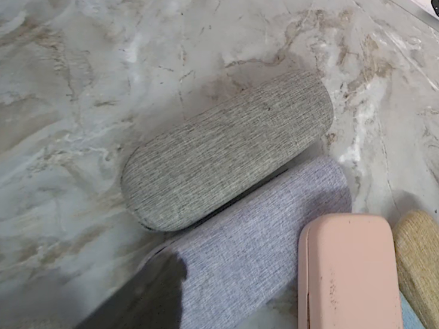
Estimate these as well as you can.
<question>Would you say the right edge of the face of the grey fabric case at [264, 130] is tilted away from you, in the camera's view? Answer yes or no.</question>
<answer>yes</answer>
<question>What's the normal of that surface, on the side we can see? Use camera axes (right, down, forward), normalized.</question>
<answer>(0.31, -0.18, -0.93)</answer>
